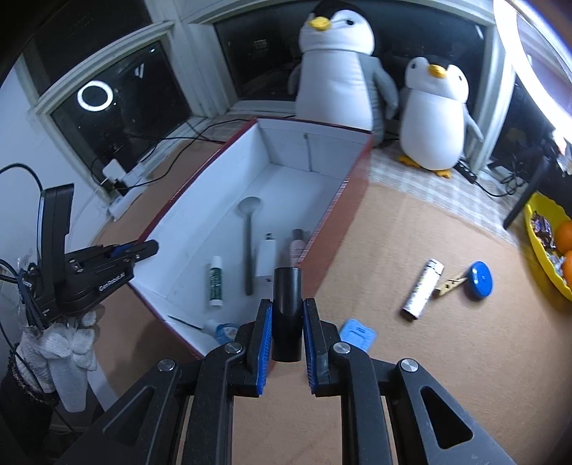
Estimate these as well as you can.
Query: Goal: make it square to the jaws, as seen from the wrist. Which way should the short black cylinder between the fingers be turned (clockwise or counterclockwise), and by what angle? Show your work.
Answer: Ends: upper (288, 267); lower (286, 362)
Axis, lower to upper (right, down, forward): [0.02, -0.96, 0.27]
Fingers: [0.00, -0.18, 0.98]
Result: turn it 1° counterclockwise
